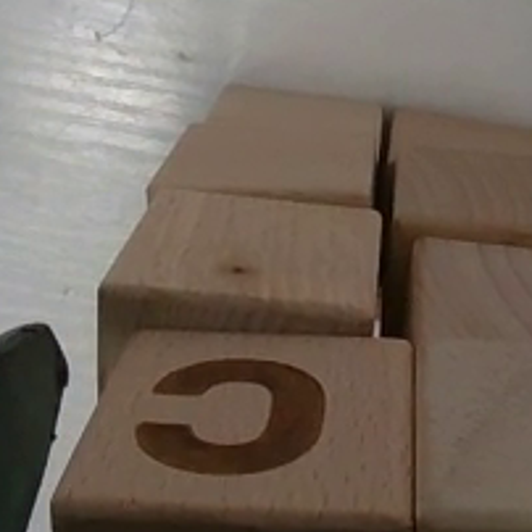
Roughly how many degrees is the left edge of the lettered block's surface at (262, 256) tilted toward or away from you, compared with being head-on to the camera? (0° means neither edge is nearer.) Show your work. Normal (right, down, forward): x=0.04, y=-0.88, z=-0.47
Result: 4° toward
